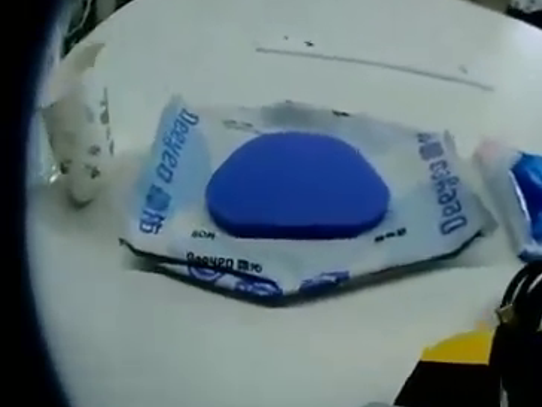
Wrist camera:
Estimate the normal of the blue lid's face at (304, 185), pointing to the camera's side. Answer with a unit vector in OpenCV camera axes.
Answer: [-0.10, -0.63, -0.77]
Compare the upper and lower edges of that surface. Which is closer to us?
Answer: Lower
